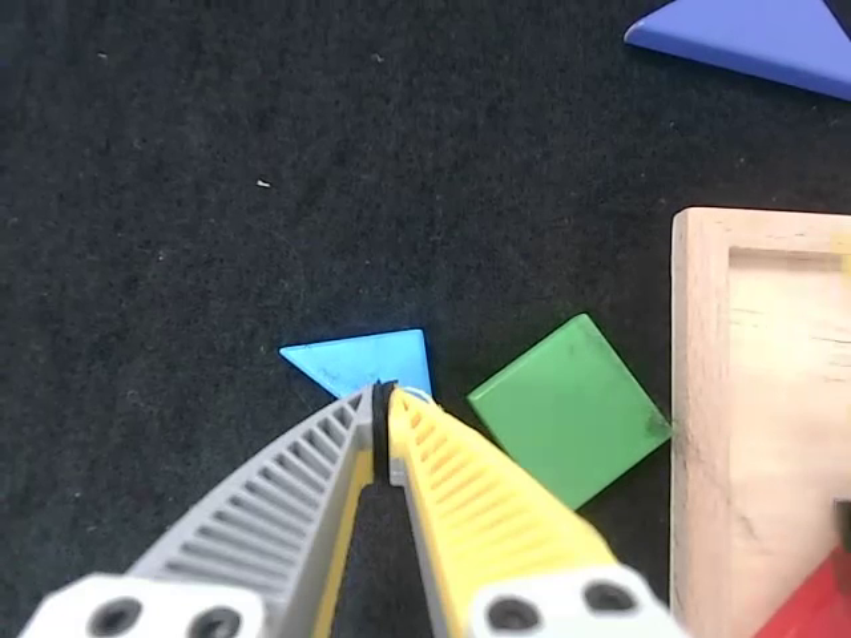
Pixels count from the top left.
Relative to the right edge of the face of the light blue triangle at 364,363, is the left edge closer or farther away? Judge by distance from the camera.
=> farther away
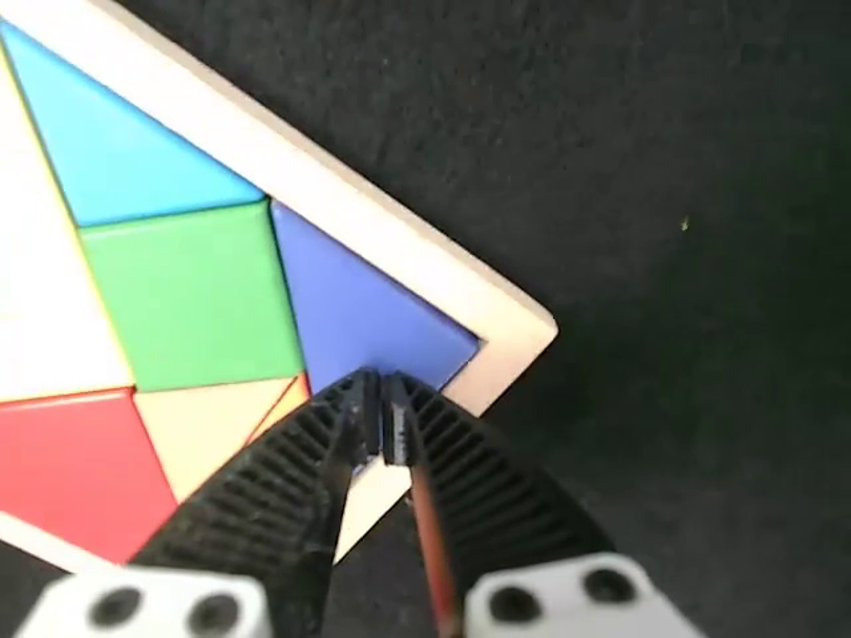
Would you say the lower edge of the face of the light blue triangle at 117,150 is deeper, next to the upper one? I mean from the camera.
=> yes
